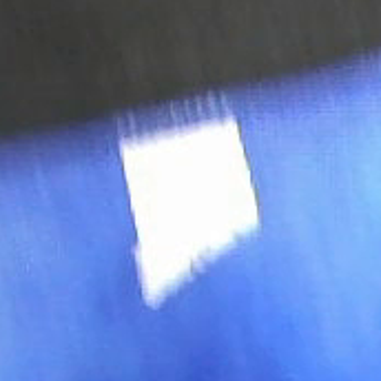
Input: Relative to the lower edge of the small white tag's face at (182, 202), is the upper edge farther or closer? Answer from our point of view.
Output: Farther
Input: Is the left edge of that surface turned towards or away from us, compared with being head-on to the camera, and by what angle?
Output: Towards by 6°
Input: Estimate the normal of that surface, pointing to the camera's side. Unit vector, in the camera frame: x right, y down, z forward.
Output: [0.11, -0.37, -0.92]
